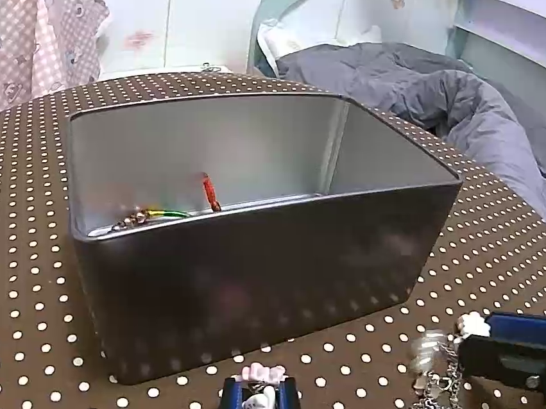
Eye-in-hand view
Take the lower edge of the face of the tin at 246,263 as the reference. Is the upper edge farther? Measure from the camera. no
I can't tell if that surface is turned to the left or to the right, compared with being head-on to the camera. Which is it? to the right
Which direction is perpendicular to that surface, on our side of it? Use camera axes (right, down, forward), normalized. [0.43, 0.54, -0.72]
